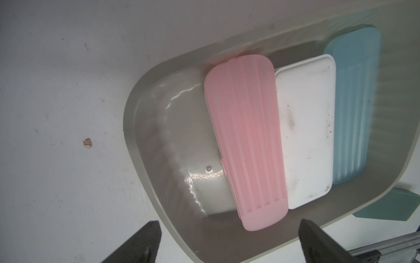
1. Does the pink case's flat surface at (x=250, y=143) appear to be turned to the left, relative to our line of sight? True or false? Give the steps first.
Normal (right, down, forward): [0.18, 0.29, -0.94]
Result: False.
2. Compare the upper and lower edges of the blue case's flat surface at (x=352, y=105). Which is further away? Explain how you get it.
Normal (right, down, forward): [0.17, 0.30, -0.94]
Result: Lower.
